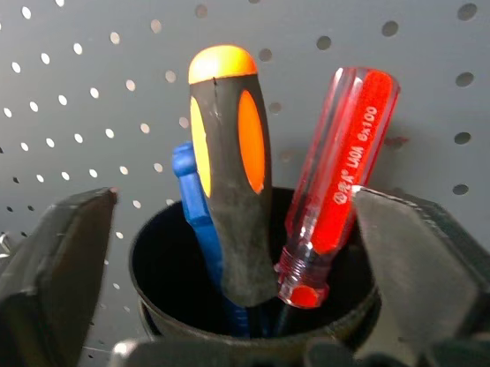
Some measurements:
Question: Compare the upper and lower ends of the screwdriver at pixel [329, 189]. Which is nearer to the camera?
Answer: Upper.

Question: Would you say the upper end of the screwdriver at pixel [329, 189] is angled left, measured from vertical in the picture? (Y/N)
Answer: N

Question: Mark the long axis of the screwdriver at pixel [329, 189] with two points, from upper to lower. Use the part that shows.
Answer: [369, 68] and [289, 305]

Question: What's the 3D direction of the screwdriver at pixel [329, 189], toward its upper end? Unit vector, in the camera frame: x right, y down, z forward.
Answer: [0.24, -0.92, -0.30]

